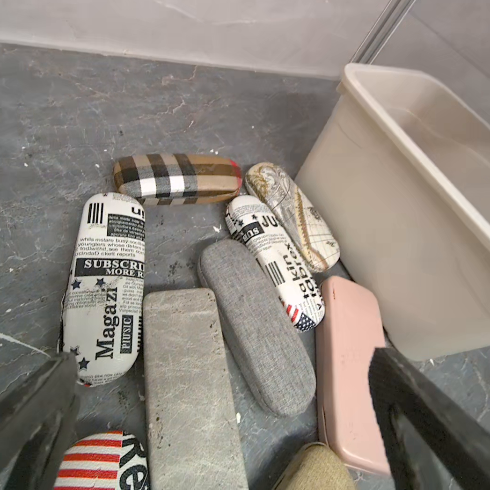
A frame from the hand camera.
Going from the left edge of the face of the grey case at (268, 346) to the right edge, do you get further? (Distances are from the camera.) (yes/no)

yes

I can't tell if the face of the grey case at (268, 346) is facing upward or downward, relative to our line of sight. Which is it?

upward

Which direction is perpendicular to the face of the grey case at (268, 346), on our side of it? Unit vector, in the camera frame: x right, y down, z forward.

(0.39, -0.43, -0.82)

